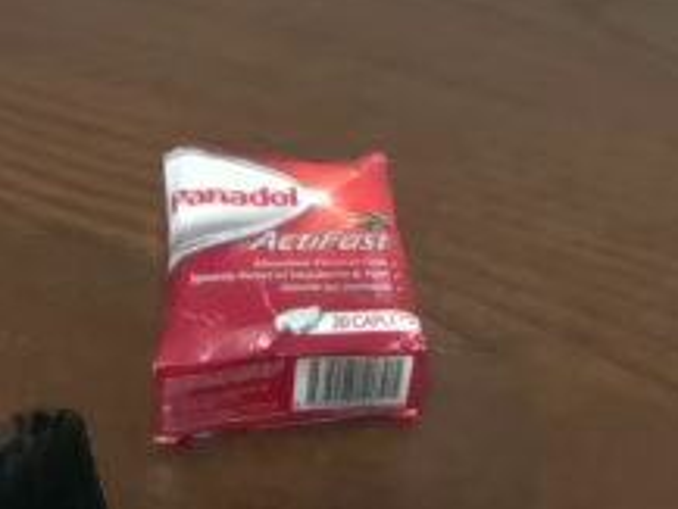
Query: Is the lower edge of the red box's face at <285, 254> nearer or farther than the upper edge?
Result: nearer
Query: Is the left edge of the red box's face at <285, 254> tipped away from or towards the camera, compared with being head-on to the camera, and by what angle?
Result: 6° towards the camera
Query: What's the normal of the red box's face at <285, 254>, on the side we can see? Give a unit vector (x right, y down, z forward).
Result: (0.10, -0.71, -0.69)
